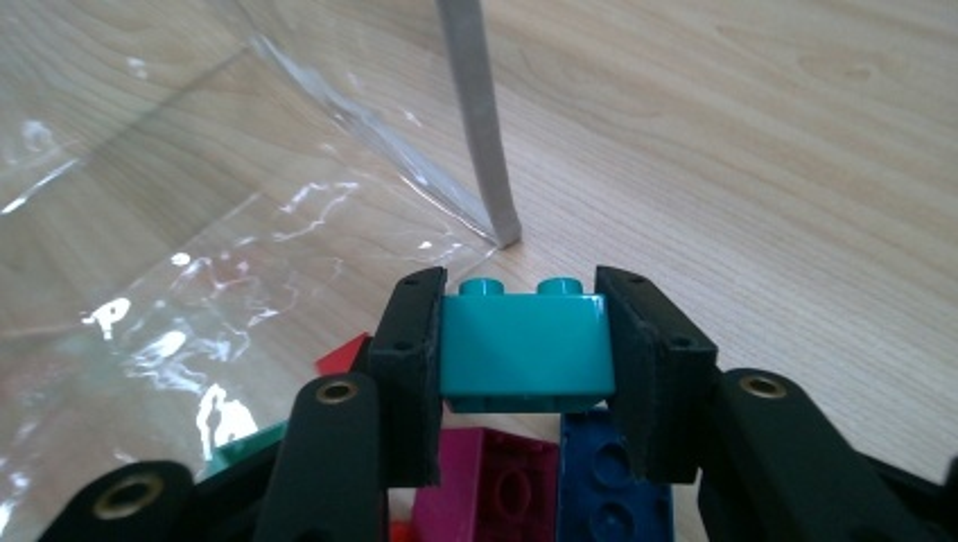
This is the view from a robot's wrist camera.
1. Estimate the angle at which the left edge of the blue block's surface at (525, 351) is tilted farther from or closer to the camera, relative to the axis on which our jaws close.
2° closer
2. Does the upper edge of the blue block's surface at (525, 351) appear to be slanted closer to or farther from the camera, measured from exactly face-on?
Farther
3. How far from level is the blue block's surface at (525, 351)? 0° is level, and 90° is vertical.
10°
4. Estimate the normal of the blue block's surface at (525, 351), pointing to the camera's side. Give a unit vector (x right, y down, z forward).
(0.04, -0.42, -0.91)
